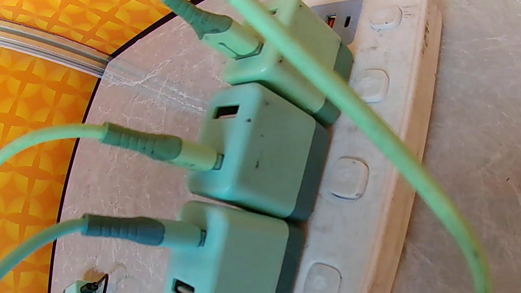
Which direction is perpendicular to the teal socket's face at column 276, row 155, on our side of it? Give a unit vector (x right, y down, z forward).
[0.66, 0.00, -0.75]

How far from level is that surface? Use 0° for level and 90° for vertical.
85 degrees

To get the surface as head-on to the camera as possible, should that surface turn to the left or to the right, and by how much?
Turn it to the left by 44 degrees

